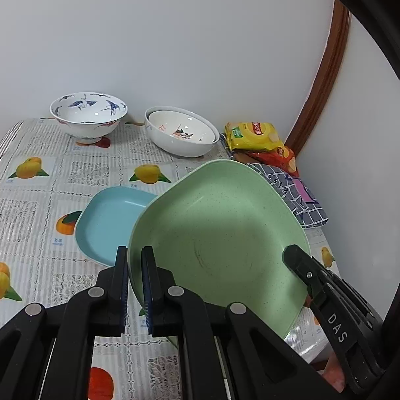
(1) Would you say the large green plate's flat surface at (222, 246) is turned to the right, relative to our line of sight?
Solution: Yes
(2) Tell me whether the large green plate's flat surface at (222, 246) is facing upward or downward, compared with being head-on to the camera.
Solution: Up
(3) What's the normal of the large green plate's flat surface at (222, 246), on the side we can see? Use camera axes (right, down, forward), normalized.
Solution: [0.38, -0.40, -0.83]
